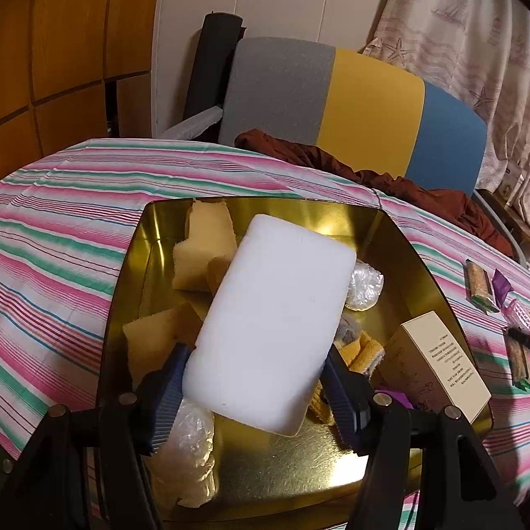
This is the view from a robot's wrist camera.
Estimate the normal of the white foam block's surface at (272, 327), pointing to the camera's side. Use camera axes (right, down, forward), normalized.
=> [0.08, -0.39, -0.92]
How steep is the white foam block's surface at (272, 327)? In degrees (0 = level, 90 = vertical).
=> 22 deg
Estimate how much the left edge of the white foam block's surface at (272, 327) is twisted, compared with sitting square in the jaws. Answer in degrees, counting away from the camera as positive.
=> -1
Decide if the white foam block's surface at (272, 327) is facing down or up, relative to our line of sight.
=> Up
